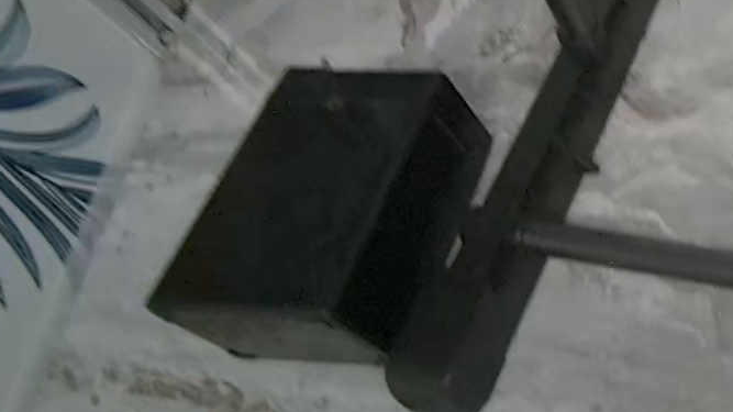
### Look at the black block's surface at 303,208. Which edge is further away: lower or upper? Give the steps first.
Normal (right, down, forward): (-0.54, -0.50, -0.67)
Result: Upper

